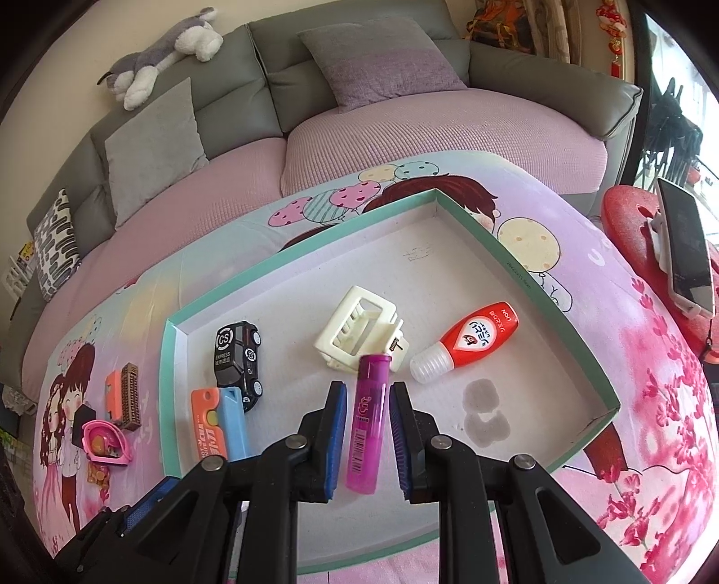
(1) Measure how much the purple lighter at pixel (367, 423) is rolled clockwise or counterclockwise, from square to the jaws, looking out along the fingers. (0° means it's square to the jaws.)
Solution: 6° CW
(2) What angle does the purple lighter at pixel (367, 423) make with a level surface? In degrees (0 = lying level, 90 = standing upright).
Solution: 20°
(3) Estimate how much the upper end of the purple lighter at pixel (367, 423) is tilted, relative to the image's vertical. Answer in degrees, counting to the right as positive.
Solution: 6
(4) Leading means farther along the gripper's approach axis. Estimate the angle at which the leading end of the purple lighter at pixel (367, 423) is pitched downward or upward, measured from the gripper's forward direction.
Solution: 65° up
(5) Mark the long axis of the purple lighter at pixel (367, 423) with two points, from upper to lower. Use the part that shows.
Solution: (374, 353) and (360, 493)
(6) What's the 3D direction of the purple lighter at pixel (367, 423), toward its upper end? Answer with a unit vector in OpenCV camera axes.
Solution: [0.10, -0.96, 0.26]
